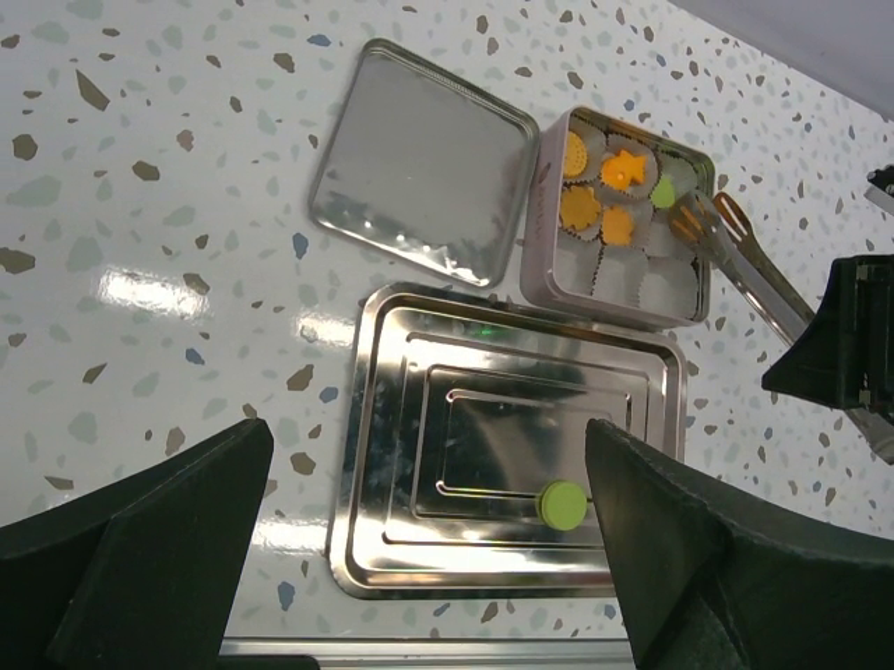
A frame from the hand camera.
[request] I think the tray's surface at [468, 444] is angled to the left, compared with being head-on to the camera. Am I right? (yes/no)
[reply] no
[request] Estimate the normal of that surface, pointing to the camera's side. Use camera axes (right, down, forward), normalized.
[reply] (0.37, -0.11, -0.92)
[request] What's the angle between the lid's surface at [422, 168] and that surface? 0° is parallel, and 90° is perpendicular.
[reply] 0°
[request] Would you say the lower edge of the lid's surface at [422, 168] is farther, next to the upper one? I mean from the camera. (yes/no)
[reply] no
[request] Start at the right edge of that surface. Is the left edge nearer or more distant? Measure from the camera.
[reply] nearer
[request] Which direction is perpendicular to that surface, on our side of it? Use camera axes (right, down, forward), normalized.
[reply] (0.36, -0.11, -0.92)
